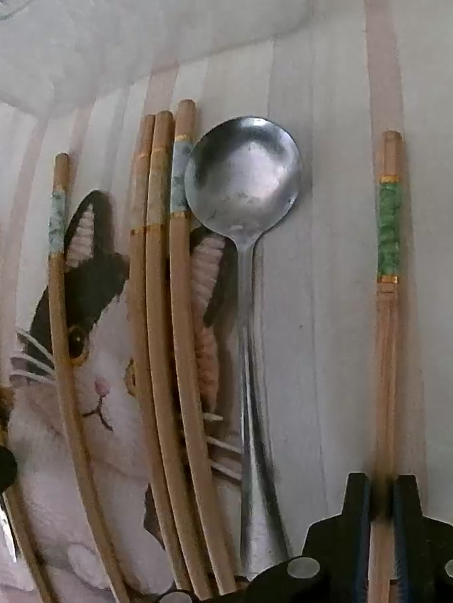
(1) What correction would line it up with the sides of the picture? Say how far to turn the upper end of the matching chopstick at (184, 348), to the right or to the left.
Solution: turn it 5° right
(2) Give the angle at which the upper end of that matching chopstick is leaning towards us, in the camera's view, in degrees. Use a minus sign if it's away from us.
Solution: -7
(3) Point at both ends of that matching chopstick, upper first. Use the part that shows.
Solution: (186, 100) and (230, 592)
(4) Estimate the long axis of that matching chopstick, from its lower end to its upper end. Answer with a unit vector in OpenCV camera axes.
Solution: x=-0.09, y=-0.98, z=0.18
